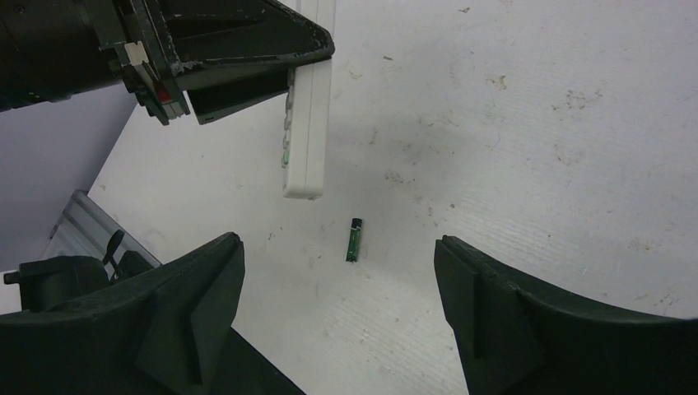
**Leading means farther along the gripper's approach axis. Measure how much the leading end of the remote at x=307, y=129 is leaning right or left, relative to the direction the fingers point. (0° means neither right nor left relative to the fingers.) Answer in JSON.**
{"direction": "right", "degrees": 3}

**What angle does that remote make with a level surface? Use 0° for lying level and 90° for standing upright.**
8 degrees

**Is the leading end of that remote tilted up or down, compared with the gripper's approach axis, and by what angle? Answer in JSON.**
{"direction": "up", "degrees": 34}

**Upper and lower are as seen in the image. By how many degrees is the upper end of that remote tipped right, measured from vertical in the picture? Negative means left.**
4

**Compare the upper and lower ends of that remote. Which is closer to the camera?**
the lower end

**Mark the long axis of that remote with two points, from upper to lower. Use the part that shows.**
x=311, y=56 and x=302, y=199

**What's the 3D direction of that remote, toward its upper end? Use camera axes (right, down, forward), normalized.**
x=0.05, y=-0.99, z=0.10

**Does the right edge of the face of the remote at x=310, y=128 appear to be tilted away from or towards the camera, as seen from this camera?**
away

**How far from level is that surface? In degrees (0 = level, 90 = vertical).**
42 degrees

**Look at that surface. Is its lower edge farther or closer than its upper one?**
closer

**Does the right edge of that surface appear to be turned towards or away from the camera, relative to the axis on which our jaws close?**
away

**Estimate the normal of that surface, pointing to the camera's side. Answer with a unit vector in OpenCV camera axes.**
x=0.28, y=-0.09, z=-0.95

